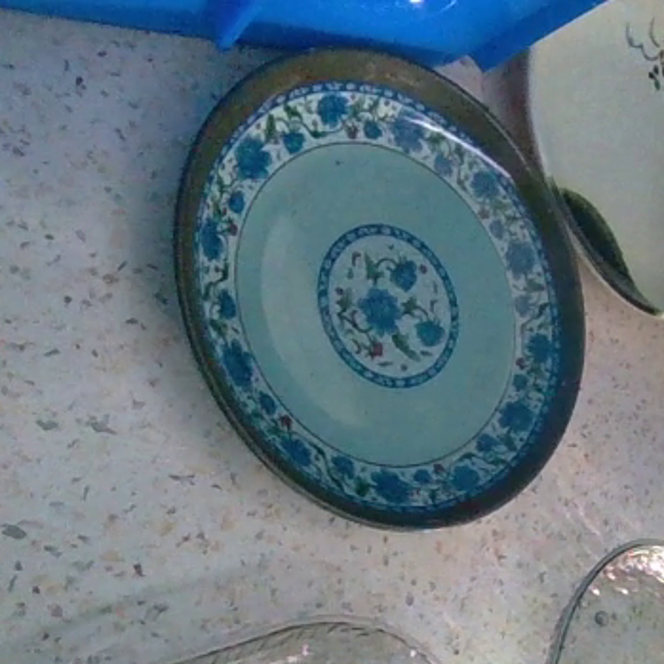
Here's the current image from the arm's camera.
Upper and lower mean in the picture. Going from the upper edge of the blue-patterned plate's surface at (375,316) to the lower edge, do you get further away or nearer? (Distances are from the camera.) nearer
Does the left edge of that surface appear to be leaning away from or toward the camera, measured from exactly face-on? toward
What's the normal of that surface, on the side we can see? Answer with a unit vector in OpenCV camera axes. [0.48, -0.20, -0.86]
